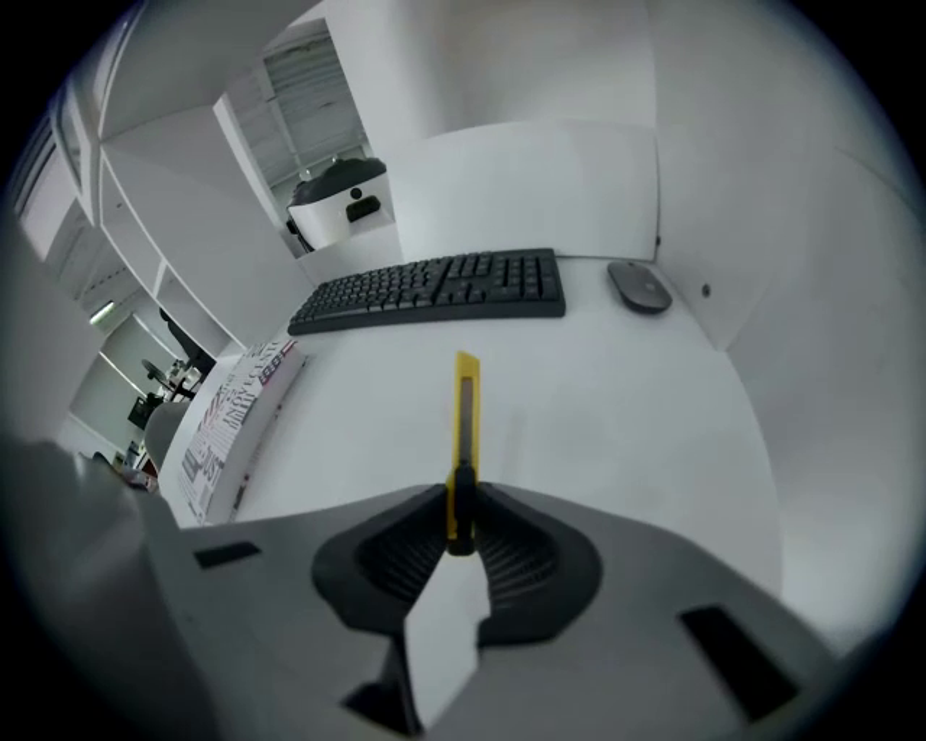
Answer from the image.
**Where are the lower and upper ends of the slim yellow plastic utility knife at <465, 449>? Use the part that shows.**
<457, 555> and <472, 353>

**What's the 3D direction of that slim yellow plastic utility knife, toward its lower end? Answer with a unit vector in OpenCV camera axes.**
[-0.08, 0.92, -0.39]

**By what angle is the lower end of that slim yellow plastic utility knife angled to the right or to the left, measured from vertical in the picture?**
Left by 4 degrees

